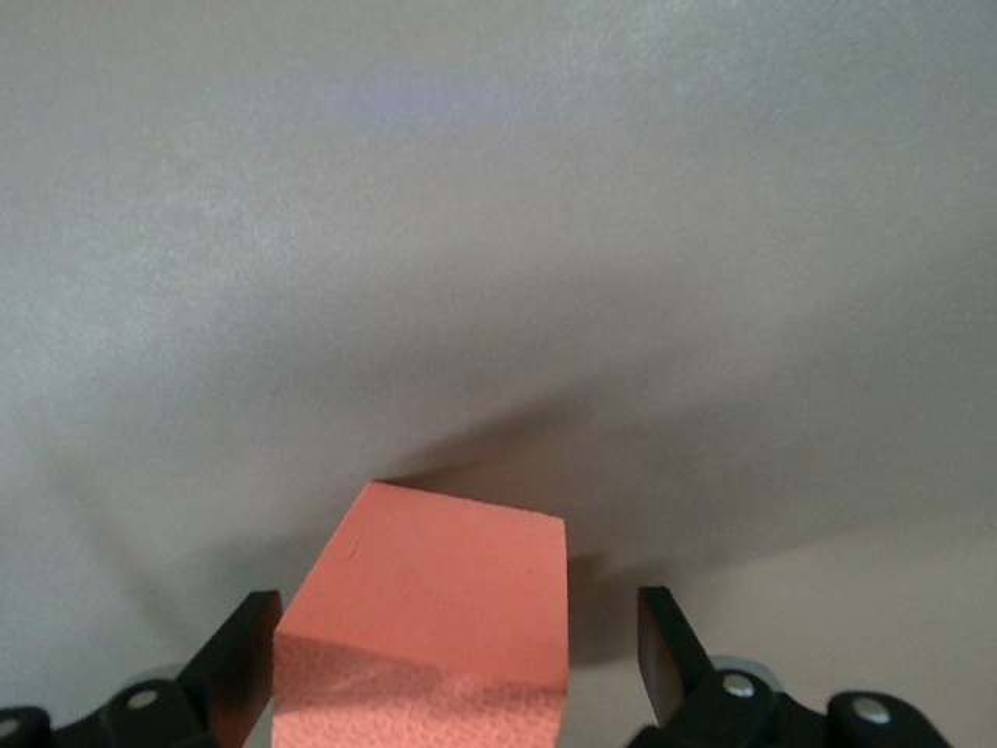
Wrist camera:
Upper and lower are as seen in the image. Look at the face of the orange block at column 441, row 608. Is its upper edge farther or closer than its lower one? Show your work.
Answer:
Normal (right, down, forward): x=0.16, y=-0.93, z=-0.33
Result: Farther.
